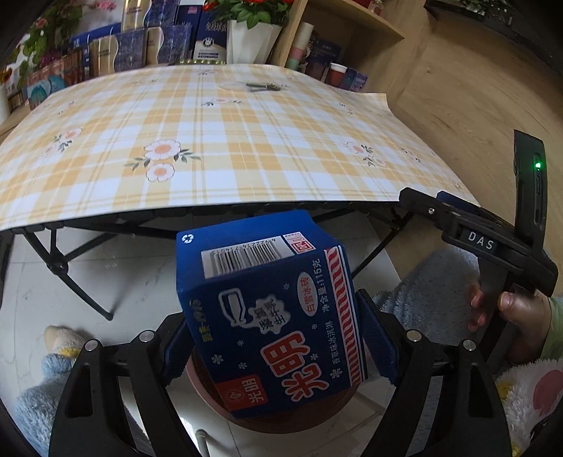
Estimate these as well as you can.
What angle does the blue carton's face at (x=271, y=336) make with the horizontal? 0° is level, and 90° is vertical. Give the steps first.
Normal (right, down, forward): [0.24, -0.09, -0.97]
Up: [0.27, -0.60, -0.75]
Result: 32 degrees
